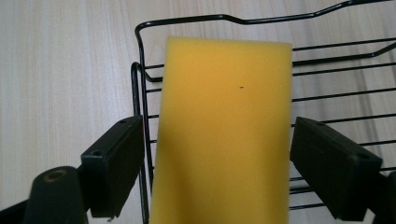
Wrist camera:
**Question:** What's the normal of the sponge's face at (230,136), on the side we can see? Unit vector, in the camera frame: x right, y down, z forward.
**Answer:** (-0.03, -0.12, -0.99)

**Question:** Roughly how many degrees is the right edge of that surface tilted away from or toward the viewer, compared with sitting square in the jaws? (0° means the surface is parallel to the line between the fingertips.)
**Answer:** 2° toward

